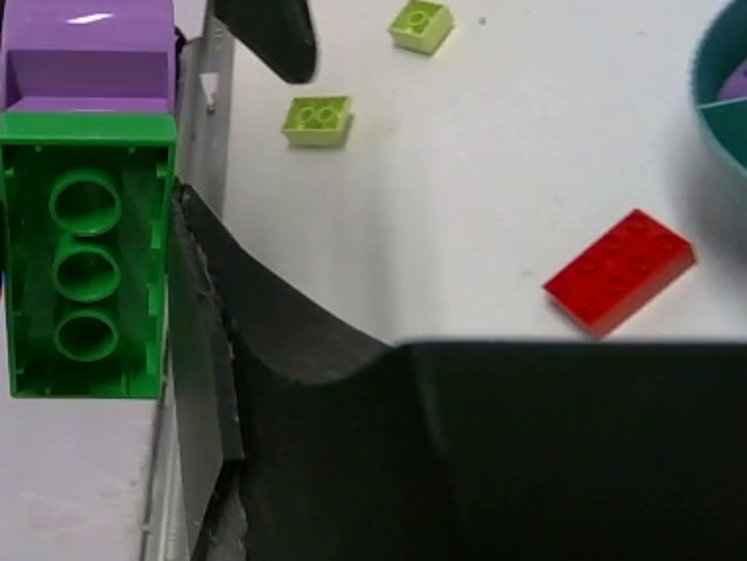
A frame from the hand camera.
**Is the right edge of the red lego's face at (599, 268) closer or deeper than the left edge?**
closer

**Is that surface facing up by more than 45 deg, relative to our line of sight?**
no

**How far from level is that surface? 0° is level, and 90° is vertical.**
1 deg

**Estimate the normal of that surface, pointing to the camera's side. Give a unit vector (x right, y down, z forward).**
[-0.36, -0.42, -0.83]

